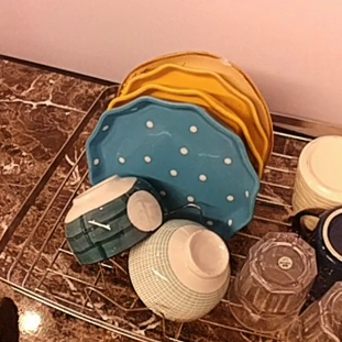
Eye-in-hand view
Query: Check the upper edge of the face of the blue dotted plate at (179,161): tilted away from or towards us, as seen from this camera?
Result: Towards.
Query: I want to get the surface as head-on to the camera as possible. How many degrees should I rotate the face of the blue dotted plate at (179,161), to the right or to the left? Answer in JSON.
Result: {"turn": "right", "degrees": 21}
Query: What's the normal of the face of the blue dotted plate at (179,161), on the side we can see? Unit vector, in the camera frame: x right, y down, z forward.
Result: x=-0.32, y=0.56, z=-0.76
